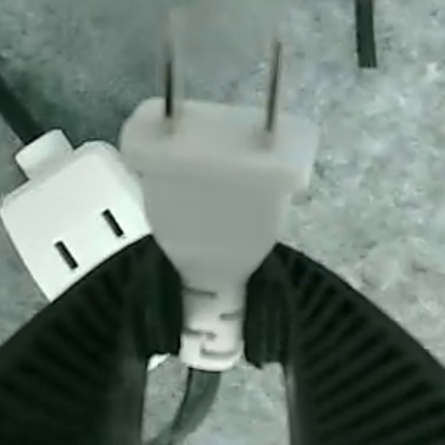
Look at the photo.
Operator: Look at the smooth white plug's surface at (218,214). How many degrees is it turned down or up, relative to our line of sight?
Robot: down by 56°
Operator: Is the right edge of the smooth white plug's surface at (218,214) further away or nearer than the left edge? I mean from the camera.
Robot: nearer
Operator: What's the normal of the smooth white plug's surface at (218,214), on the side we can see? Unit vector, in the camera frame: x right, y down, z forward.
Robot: (-0.12, 0.83, -0.55)
